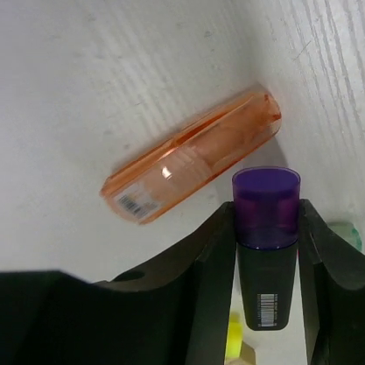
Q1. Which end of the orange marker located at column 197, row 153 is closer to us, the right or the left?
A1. The right end

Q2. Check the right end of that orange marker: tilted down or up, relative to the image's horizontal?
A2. Up

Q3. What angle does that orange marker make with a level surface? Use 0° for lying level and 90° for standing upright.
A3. 4 deg

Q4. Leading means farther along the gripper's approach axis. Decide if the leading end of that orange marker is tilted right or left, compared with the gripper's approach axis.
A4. Right

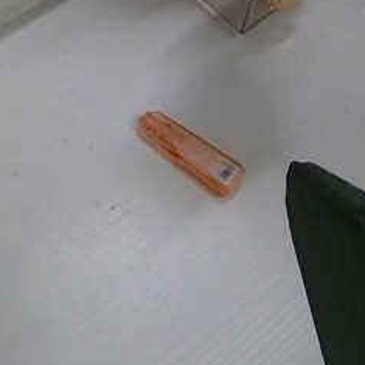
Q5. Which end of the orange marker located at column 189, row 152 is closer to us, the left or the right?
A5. The right end

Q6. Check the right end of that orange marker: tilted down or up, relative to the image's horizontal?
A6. Down

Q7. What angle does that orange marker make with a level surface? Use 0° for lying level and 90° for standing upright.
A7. 5 deg

